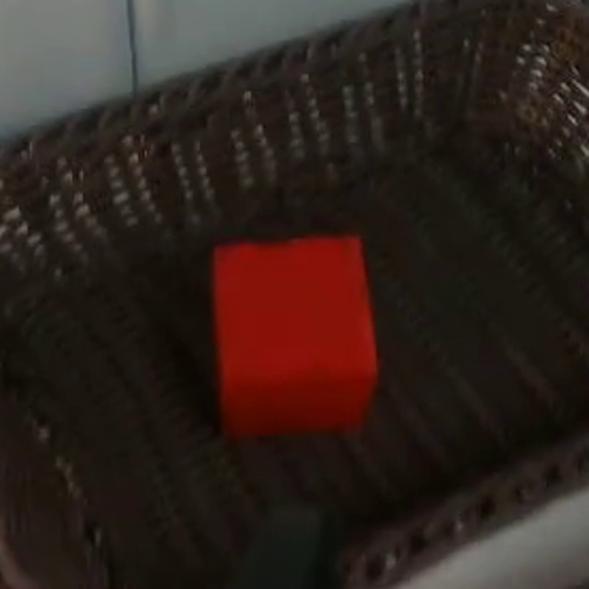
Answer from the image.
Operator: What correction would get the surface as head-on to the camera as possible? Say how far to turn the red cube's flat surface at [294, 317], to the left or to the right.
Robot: Turn it left by 4 degrees.
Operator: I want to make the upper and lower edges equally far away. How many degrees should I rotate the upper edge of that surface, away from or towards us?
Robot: Turn it towards us by 26 degrees.
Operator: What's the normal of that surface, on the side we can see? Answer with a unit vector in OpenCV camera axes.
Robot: x=0.06, y=-0.45, z=-0.89
